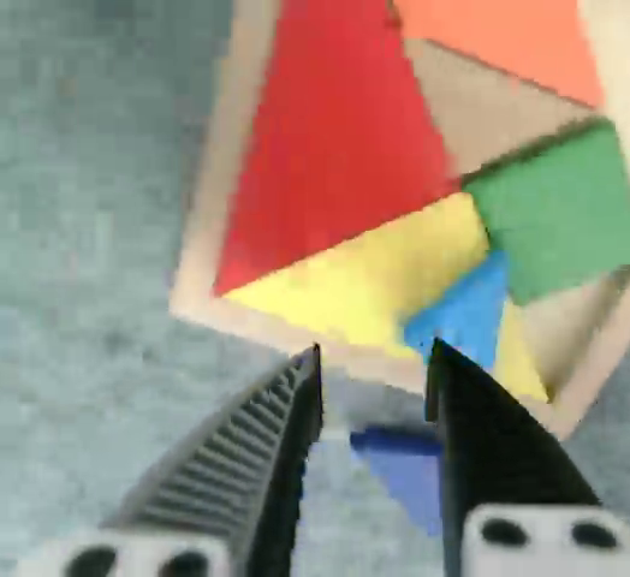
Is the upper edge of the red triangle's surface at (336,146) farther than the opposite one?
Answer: No.
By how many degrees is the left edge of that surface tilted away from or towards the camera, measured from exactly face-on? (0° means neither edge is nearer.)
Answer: Away from the camera by 4°.
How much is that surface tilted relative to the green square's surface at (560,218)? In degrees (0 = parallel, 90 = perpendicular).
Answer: 2°.
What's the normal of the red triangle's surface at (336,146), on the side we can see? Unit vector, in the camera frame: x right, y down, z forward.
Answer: (-0.10, 0.44, -0.89)
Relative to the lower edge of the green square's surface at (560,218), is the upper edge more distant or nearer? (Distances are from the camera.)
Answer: Nearer.
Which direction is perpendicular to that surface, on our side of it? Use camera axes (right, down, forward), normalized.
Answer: (-0.09, 0.40, -0.91)
